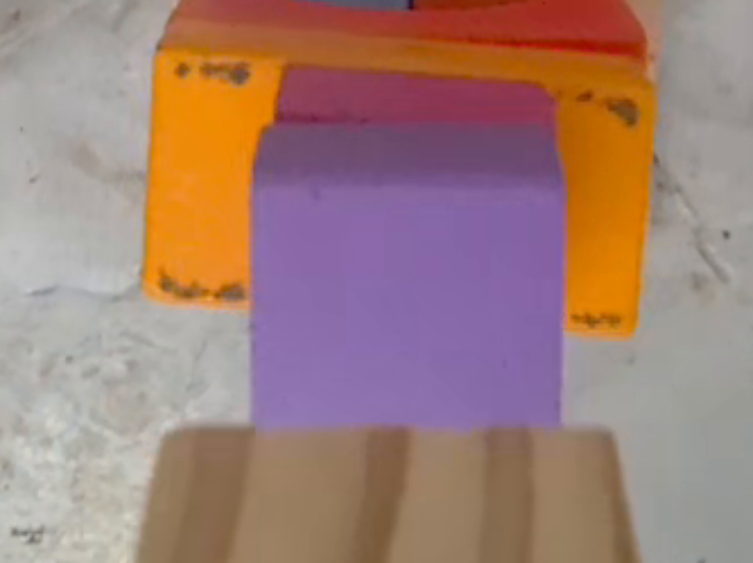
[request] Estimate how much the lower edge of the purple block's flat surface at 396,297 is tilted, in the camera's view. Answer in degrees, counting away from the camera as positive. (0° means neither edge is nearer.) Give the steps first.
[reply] Normal (right, down, forward): [-0.01, 0.38, -0.92]
Result: 23
